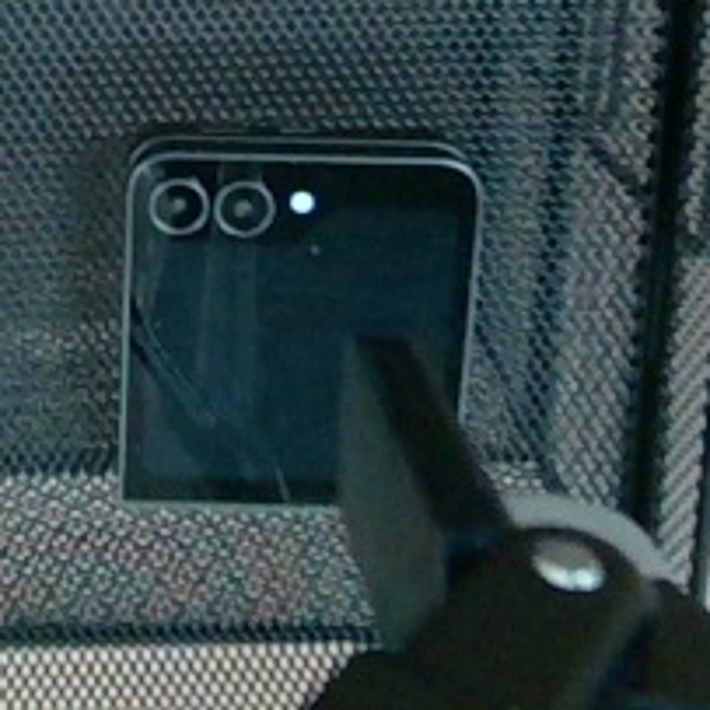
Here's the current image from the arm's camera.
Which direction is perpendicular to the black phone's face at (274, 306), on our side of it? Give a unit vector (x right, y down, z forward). [0.17, 0.53, -0.83]
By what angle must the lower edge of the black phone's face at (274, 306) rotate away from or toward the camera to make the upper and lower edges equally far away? Turn it toward the camera by 30°
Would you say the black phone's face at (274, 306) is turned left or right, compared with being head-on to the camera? Right
